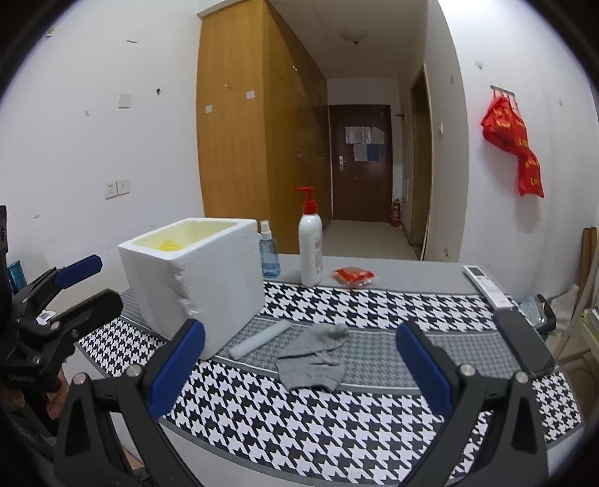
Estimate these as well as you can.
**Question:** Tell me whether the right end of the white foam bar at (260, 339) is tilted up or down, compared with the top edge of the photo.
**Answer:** up

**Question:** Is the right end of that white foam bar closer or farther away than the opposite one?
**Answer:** farther away

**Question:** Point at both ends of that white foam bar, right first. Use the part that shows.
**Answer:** (290, 321) and (229, 356)

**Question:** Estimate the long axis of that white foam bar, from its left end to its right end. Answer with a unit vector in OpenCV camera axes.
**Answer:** (0.71, -0.27, 0.65)

